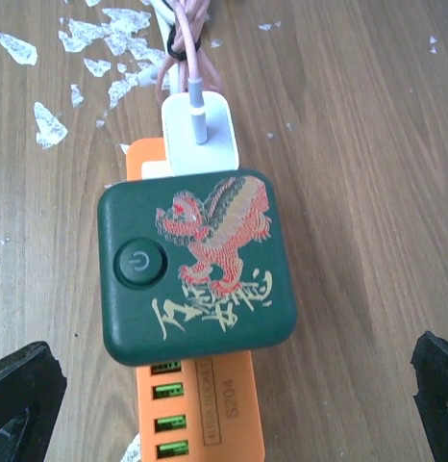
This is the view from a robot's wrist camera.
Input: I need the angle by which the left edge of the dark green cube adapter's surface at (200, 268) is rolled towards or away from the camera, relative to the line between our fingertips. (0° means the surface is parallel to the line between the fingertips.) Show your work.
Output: Normal (right, down, forward): [0.04, -0.30, -0.95]
Line between the fingertips: [1.00, -0.01, -0.04]
Result: 5 deg towards the camera
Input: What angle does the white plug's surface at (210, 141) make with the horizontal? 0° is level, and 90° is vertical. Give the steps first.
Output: Normal (right, down, forward): [0.04, -0.36, -0.93]
Up: [0.04, -0.34, -0.94]
Result: 1 deg
